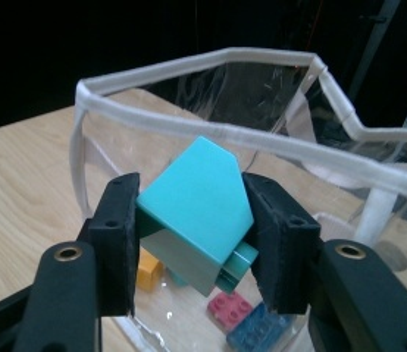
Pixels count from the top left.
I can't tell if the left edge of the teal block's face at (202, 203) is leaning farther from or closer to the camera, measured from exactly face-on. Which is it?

closer

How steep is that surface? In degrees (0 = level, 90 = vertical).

15 deg

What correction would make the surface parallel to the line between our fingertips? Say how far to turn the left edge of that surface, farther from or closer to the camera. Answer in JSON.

{"turn": "farther", "degrees": 4}

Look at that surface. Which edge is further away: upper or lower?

upper

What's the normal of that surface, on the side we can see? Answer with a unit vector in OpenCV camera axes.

[0.17, -0.61, -0.77]

